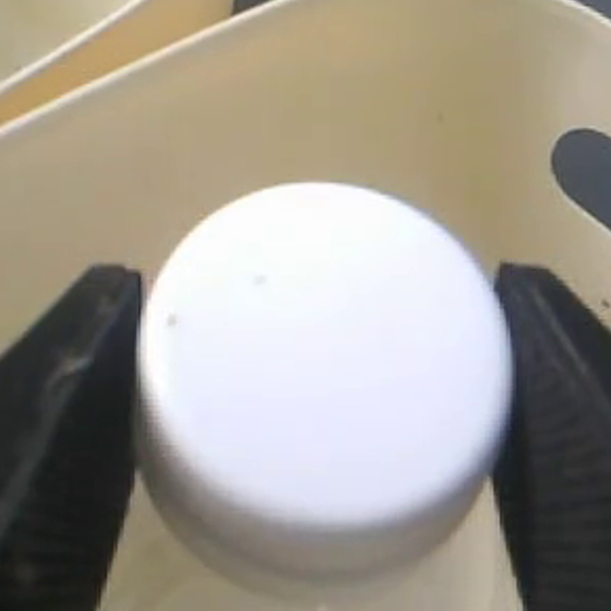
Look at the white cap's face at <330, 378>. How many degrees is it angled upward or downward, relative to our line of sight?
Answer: 27° up
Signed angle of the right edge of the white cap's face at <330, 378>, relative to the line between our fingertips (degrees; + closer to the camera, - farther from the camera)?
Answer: -5
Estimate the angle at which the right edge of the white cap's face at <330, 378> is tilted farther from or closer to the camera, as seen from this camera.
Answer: 8° farther
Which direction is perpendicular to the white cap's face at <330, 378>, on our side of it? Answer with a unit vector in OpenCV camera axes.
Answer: (0.10, -0.51, -0.86)
